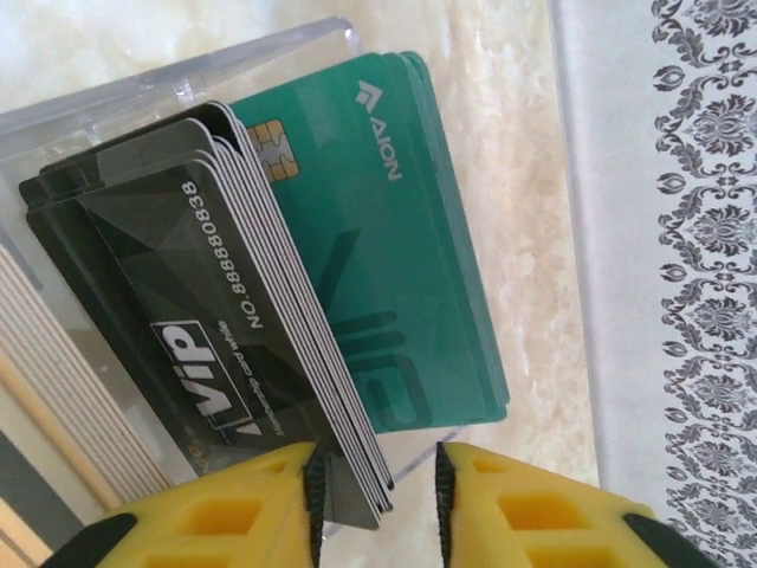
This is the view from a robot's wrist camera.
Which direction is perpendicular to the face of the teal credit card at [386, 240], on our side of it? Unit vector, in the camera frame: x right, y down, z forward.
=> x=-0.08, y=0.43, z=-0.90
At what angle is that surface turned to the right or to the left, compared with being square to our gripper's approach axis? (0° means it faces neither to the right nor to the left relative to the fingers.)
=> Left by 5°.
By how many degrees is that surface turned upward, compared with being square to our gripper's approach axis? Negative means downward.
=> 0
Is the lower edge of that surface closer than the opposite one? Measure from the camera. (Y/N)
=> N
